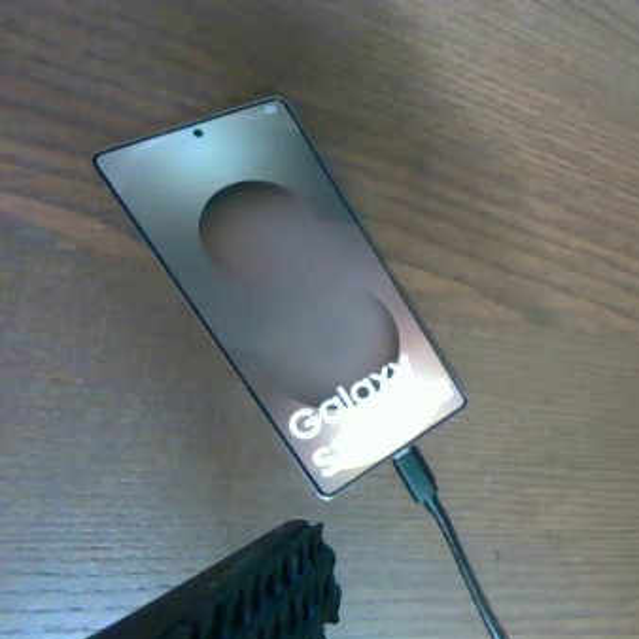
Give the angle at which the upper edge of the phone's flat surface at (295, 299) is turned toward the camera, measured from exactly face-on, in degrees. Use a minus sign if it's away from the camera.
-9
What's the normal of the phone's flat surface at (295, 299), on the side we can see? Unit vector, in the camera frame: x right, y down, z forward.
(0.12, -0.13, -0.98)
